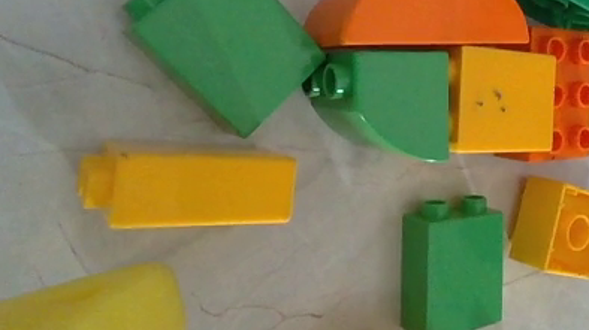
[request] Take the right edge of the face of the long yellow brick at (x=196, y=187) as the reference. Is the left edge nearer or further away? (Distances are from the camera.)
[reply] nearer
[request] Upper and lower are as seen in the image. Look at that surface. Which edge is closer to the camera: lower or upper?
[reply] the upper edge
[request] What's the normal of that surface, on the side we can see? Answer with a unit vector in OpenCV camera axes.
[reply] (0.35, 0.13, -0.93)
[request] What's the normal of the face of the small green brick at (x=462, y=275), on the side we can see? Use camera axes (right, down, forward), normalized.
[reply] (0.33, 0.12, -0.93)
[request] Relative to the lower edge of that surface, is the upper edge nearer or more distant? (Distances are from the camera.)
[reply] nearer
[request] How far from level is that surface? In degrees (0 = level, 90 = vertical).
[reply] 1°
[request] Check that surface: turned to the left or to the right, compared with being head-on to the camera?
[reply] to the right
